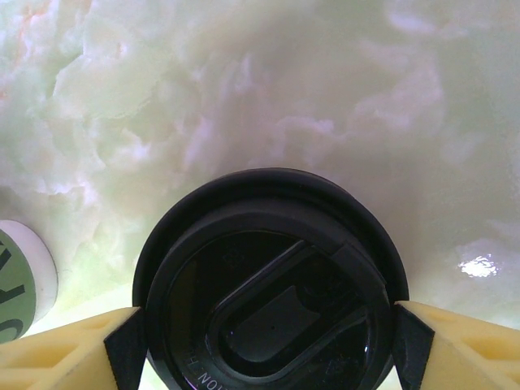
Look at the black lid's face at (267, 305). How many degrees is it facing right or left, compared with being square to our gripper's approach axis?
Left by 5°.

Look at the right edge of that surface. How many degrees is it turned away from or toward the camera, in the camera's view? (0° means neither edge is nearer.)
Toward by 5°.

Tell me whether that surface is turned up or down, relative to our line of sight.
Down.

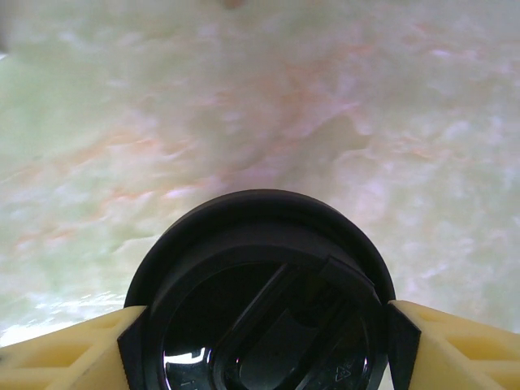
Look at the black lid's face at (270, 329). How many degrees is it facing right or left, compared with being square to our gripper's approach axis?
Right by 3°.

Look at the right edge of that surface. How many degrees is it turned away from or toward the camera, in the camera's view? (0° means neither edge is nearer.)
Away by 5°.

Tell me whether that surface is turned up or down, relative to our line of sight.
Down.

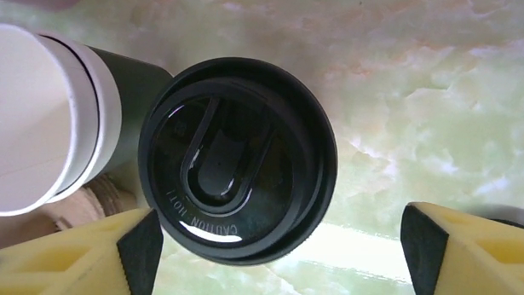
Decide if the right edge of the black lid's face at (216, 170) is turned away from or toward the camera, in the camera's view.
Toward.

